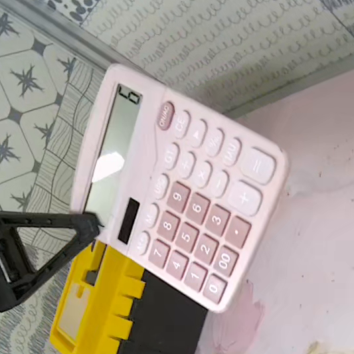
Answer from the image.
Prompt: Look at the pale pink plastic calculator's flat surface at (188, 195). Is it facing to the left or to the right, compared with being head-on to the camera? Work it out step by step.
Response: Normal (right, down, forward): [-0.49, -0.03, -0.87]
Result: left

